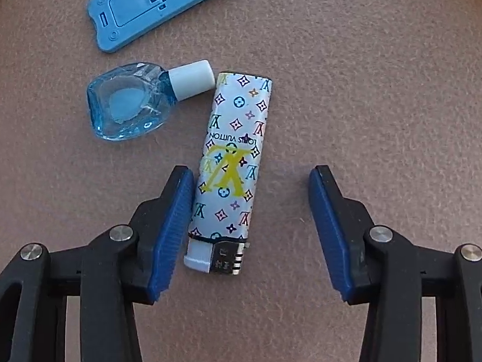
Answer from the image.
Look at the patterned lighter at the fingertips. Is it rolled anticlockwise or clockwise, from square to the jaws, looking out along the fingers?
Clockwise
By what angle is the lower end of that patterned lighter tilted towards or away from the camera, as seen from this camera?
0°
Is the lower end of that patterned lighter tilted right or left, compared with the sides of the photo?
Left
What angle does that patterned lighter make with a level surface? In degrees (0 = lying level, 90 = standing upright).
0°
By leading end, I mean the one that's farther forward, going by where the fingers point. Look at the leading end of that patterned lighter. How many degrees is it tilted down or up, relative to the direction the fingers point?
Up by 60°
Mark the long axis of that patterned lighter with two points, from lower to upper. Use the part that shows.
(x=212, y=273) and (x=246, y=74)
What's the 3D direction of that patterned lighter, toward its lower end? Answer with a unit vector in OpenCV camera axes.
(-0.17, 0.99, 0.01)
